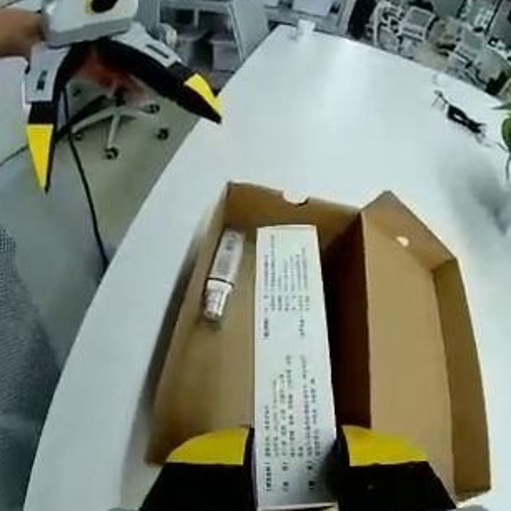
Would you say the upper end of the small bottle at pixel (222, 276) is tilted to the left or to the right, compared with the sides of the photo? right
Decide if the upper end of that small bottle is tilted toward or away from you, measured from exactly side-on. away
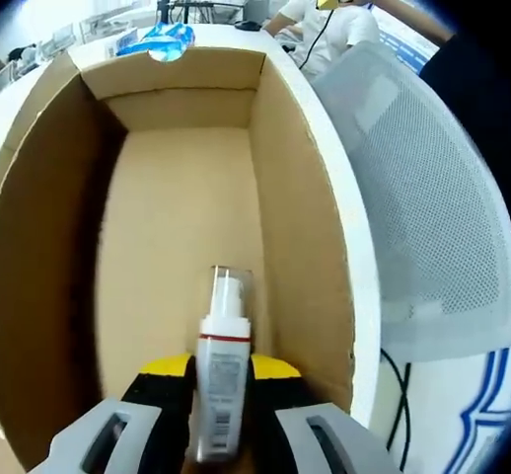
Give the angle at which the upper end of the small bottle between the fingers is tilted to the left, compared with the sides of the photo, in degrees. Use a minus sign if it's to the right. -4
